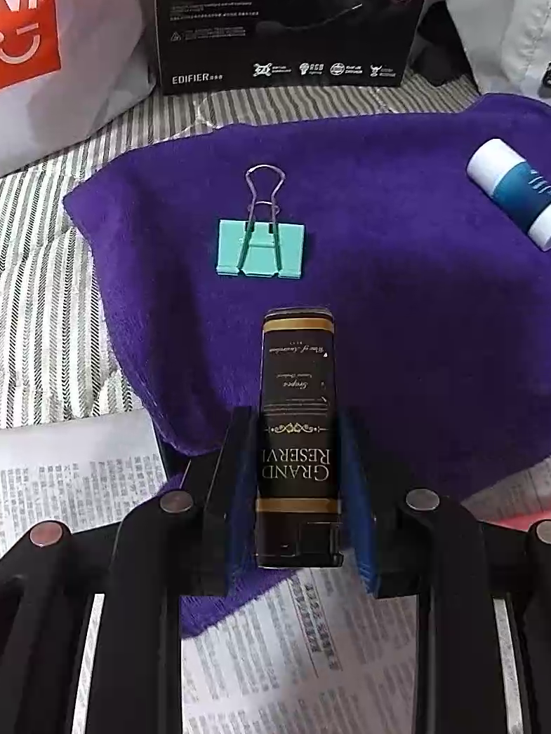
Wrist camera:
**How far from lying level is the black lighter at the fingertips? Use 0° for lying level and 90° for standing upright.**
3°.

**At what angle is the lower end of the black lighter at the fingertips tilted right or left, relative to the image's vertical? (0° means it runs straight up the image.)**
Right by 1°.

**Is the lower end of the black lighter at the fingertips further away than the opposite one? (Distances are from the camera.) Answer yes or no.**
No.

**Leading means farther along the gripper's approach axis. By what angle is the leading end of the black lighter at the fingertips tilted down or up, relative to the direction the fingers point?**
Up by 47°.

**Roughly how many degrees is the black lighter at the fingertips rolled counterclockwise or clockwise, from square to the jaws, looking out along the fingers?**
Counterclockwise by 1°.

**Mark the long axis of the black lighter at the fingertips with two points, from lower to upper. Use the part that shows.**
(301, 568) and (296, 308)

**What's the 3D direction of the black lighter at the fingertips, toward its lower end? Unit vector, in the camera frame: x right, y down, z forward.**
(0.00, 0.94, -0.34)

